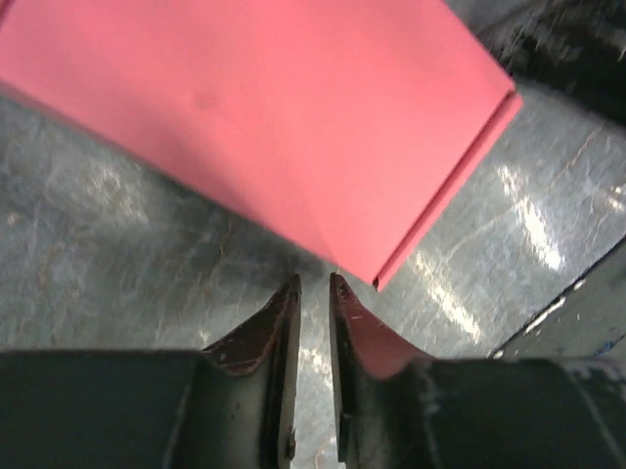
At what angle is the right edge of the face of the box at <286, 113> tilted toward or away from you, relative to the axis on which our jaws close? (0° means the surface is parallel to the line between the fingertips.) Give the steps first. Normal (right, down, forward): [0.29, 0.36, -0.89]
Line between the fingertips: [1.00, -0.01, -0.01]
Result: 17° away from me
